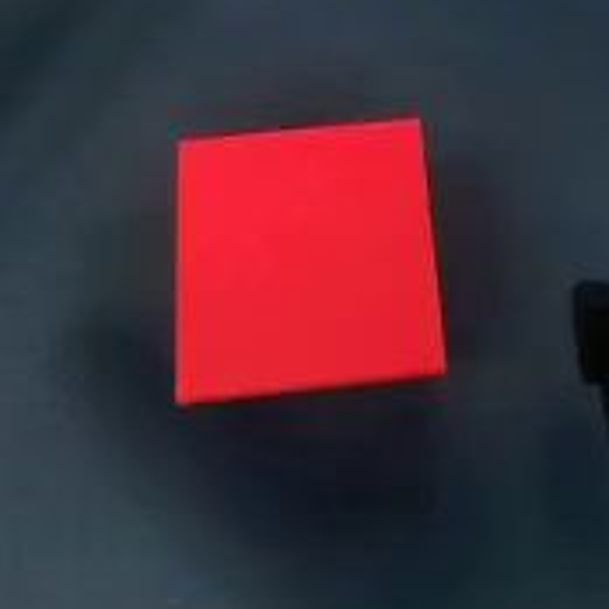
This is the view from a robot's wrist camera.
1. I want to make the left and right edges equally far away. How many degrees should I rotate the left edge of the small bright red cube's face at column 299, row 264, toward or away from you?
Turn it 10° toward me
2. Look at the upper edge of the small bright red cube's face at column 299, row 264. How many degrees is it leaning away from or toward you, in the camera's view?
9° away from me
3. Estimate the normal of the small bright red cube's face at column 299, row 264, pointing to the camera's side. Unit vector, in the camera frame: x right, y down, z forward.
[-0.17, -0.11, -0.98]
